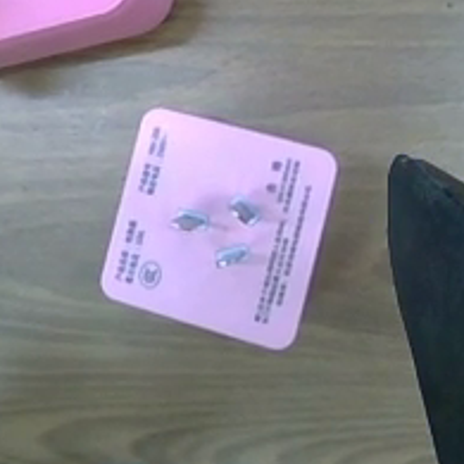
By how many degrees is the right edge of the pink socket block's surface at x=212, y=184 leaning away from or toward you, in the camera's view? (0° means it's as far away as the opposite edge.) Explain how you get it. Normal (right, down, forward): [-0.14, 0.08, -0.99]
Result: 9 degrees toward me
